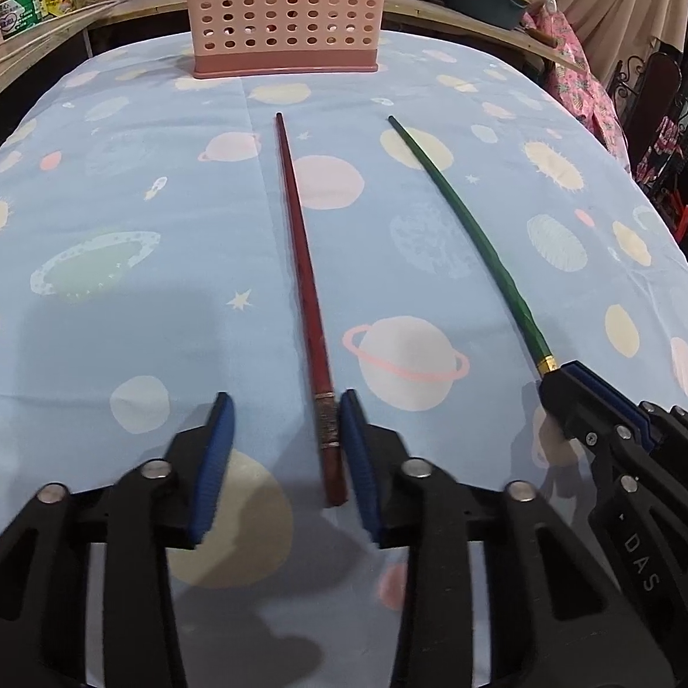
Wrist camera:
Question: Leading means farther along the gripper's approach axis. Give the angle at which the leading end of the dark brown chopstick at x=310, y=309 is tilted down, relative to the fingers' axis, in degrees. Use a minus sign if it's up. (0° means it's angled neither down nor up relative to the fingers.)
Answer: -43

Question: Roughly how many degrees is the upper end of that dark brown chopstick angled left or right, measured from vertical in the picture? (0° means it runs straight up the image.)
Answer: 9° left

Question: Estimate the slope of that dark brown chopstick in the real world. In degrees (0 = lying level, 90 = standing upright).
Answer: 0°

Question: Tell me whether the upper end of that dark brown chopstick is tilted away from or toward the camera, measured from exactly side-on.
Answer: away from the camera

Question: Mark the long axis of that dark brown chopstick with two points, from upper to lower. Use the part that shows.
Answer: x=278, y=113 and x=337, y=505

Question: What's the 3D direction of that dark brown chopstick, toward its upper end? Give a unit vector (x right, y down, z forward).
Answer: (-0.17, -0.89, 0.41)

